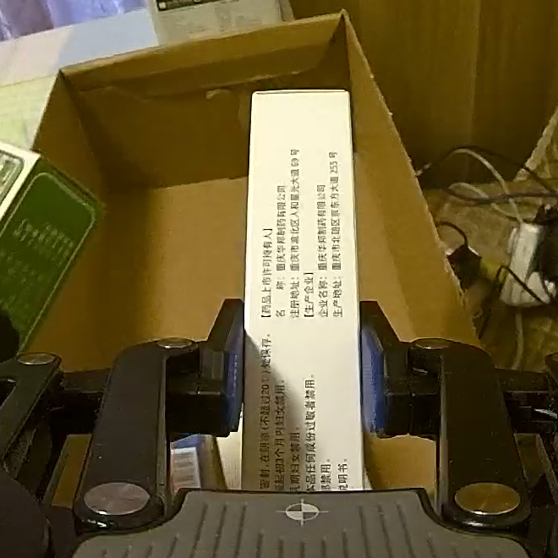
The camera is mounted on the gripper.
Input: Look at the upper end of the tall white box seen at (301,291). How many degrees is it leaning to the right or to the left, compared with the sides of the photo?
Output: 0°.
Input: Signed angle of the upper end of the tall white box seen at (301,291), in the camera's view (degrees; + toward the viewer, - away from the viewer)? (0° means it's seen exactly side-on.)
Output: -18
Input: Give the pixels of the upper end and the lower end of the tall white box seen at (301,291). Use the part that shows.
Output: (302,89) and (300,492)
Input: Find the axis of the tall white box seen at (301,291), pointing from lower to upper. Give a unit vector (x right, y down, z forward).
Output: (0.02, -0.95, 0.30)
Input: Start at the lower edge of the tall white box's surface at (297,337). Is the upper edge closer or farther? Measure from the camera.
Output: Farther.
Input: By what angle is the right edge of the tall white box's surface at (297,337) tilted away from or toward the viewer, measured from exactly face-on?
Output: 1° toward.
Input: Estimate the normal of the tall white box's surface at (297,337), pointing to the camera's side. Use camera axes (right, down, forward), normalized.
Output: (-0.05, -0.30, -0.95)
